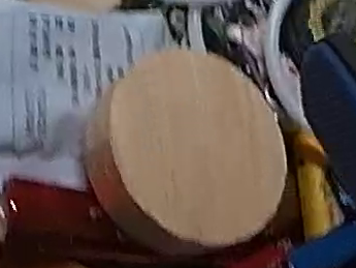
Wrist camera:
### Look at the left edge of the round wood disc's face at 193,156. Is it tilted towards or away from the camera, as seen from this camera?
towards

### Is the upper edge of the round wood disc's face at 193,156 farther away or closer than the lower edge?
farther away

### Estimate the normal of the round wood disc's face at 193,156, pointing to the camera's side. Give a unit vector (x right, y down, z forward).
x=0.51, y=-0.36, z=-0.78

